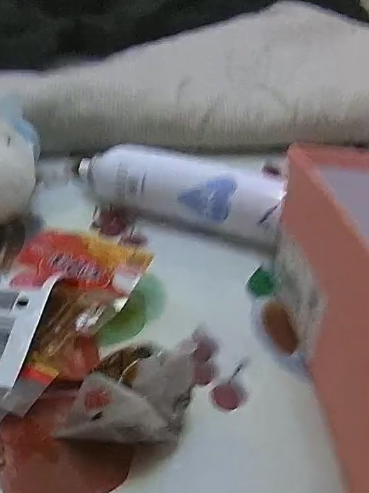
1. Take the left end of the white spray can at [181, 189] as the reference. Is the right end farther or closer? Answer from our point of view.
Closer.
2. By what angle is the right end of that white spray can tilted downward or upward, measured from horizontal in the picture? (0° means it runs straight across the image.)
14° down.
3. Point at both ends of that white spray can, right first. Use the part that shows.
[281, 218] and [78, 166]
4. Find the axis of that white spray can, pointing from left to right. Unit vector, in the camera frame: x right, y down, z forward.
[0.92, 0.26, -0.30]
